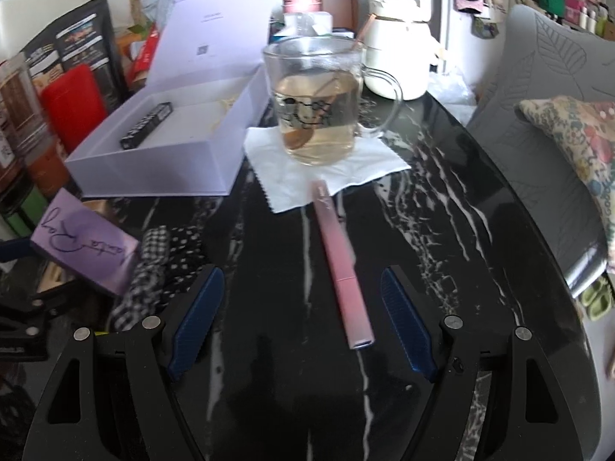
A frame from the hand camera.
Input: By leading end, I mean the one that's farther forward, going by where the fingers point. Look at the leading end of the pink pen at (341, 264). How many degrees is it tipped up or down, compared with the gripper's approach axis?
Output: Up by 29 degrees.
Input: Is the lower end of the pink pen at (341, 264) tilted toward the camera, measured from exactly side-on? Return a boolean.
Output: True
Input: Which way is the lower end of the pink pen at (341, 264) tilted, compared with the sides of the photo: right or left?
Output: Right.
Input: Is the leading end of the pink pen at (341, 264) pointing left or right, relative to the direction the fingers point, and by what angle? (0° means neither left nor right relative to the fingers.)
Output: Left by 10 degrees.
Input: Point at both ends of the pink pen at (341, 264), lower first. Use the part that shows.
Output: (363, 347) and (317, 180)
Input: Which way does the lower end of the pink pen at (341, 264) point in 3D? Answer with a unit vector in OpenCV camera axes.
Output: [0.16, 0.77, -0.62]
